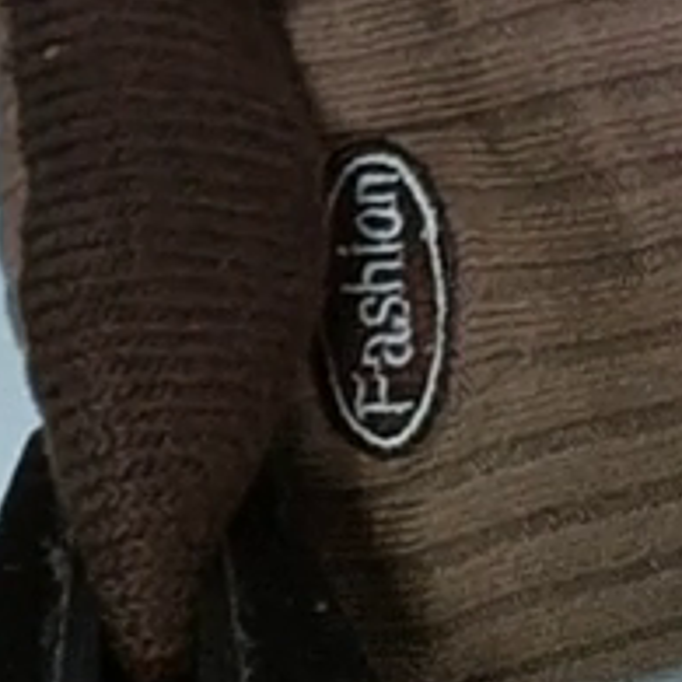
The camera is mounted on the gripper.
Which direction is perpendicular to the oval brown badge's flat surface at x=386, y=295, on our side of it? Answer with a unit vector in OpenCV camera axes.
x=-0.02, y=-0.08, z=-1.00
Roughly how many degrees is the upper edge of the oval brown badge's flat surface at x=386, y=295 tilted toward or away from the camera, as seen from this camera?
away from the camera by 7°
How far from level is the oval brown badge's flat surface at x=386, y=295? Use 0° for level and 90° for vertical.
4°
